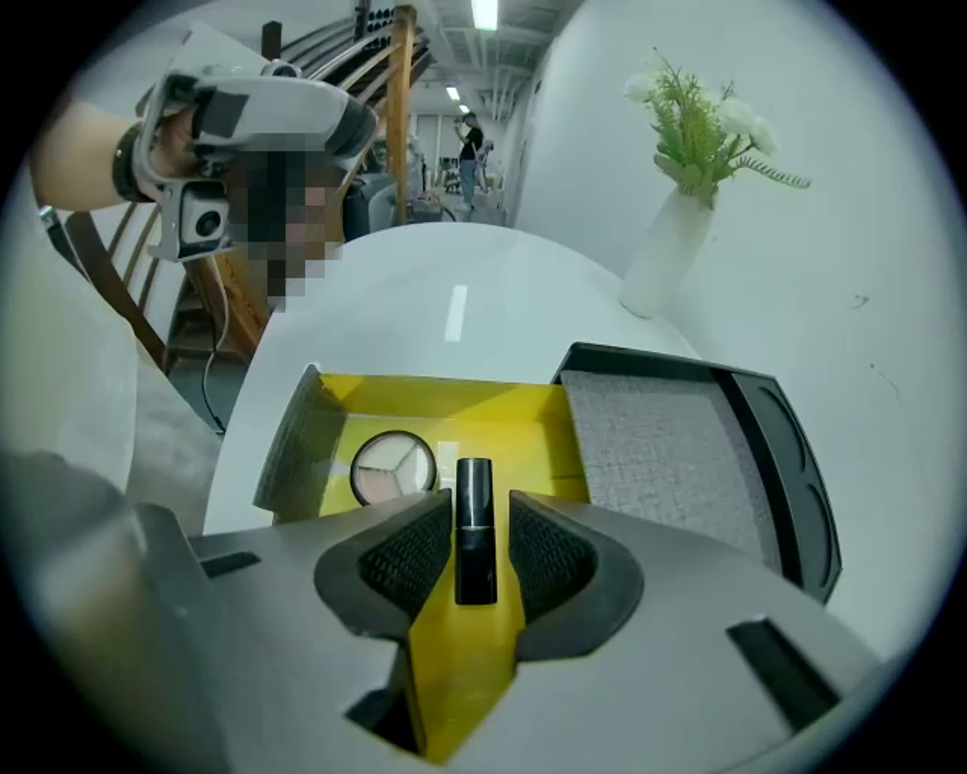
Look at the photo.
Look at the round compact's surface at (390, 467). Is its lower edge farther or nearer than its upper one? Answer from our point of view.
Nearer

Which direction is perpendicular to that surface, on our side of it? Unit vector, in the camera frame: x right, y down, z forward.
x=0.08, y=-0.56, z=-0.83

